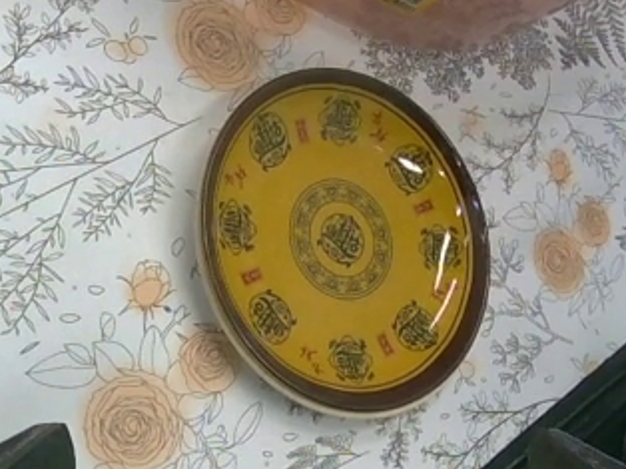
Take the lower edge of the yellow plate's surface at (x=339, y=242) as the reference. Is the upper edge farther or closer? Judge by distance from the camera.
Farther.

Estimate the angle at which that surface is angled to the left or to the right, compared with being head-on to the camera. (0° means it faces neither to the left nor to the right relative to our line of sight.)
To the right by 34 deg.

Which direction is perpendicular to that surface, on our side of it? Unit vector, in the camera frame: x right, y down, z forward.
x=0.52, y=-0.22, z=-0.83

